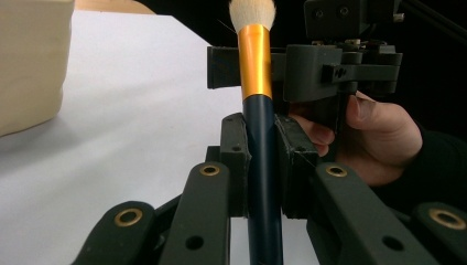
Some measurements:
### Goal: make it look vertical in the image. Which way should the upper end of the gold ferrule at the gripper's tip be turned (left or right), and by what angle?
Turn it 5 degrees right.

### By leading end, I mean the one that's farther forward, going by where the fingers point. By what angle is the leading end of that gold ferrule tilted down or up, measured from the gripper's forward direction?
56 degrees up.

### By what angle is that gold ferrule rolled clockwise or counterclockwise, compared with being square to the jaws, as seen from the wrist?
3 degrees counterclockwise.

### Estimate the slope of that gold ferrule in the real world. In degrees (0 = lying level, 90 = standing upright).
30 degrees.

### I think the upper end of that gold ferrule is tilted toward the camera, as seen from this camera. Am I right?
No.

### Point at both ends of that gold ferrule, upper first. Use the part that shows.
column 252, row 25 and column 259, row 99

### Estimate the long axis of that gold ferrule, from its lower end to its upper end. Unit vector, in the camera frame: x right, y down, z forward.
x=-0.05, y=-0.96, z=0.28

